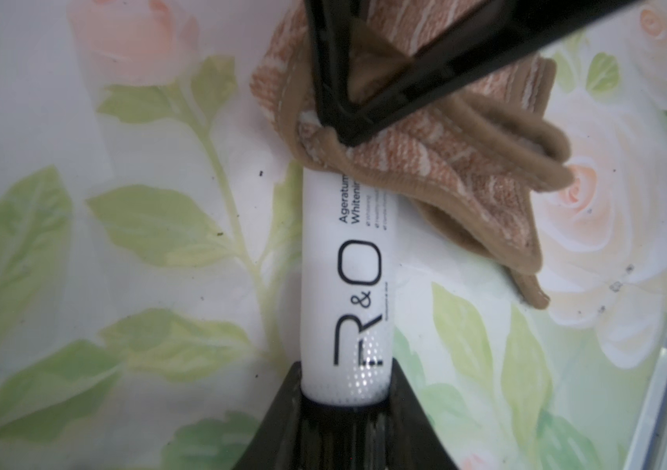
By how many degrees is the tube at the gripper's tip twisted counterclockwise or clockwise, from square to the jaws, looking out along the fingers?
CW by 1 deg
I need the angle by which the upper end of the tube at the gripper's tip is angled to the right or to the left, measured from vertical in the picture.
0 deg
